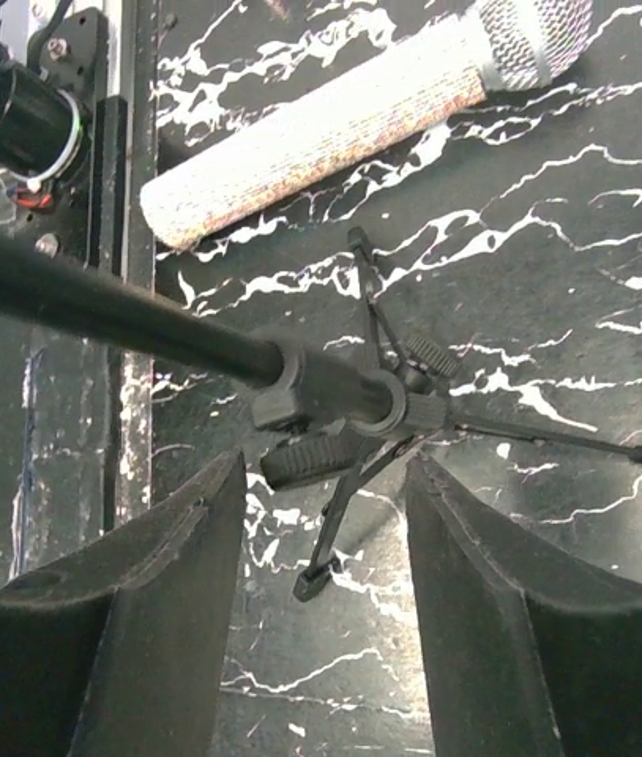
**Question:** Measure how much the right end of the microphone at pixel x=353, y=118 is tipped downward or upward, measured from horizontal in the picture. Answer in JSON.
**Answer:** {"direction": "up", "degrees": 26}

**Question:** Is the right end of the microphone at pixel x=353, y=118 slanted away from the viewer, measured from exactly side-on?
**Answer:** no

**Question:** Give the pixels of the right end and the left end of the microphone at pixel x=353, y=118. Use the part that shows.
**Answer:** x=591, y=3 and x=147, y=220

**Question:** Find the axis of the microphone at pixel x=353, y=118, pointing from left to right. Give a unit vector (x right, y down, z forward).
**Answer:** [0.88, -0.28, -0.39]

